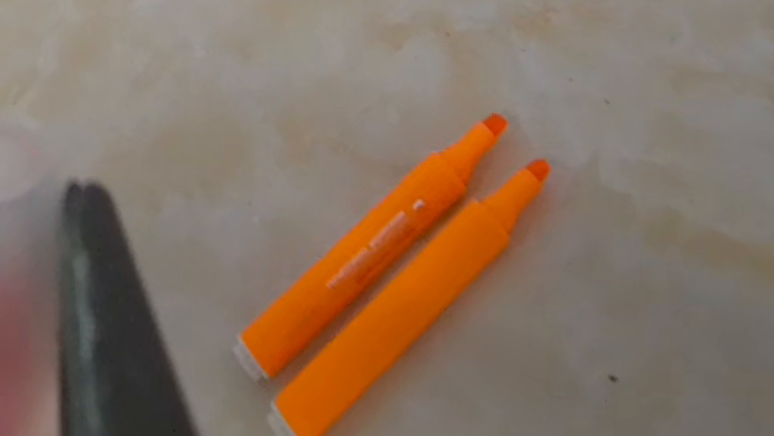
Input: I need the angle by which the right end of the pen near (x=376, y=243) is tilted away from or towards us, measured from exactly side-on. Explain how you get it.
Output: Ends: right (x=504, y=118); left (x=245, y=370)
Axis, left to right (right, down, forward): x=0.74, y=-0.67, z=0.06
Result: 2° away from us
